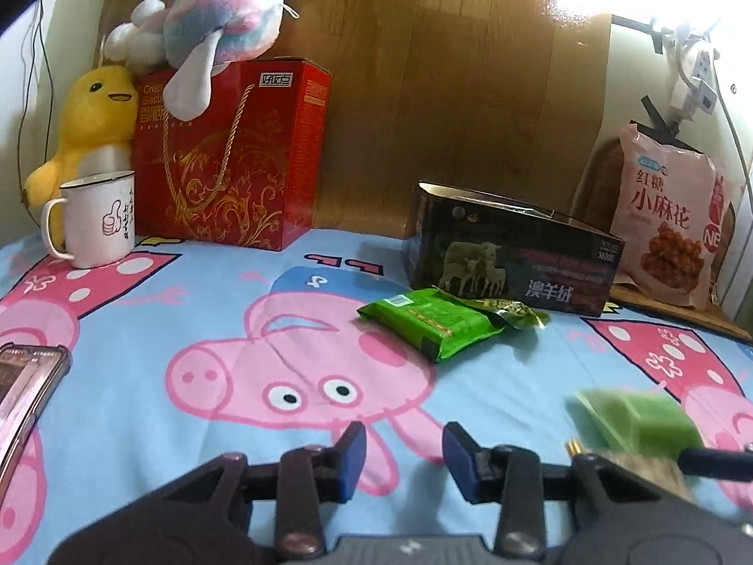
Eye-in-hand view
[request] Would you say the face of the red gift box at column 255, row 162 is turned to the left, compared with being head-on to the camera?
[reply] yes
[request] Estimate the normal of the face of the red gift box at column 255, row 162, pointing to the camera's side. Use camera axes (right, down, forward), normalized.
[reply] [-0.11, 0.37, -0.92]
